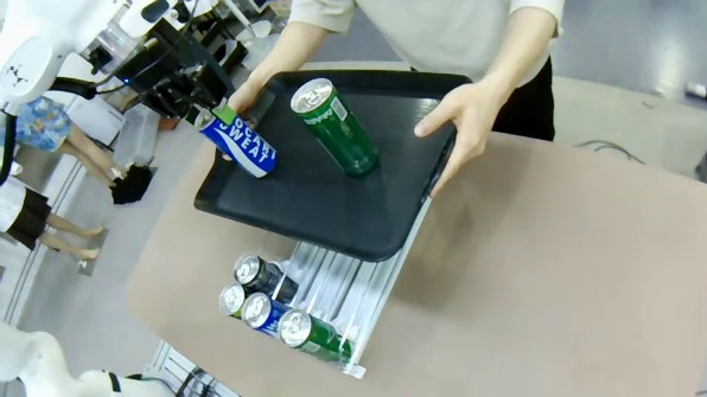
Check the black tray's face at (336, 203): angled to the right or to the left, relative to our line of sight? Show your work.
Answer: Normal (right, down, forward): x=-0.44, y=-0.49, z=-0.76
Result: To the left
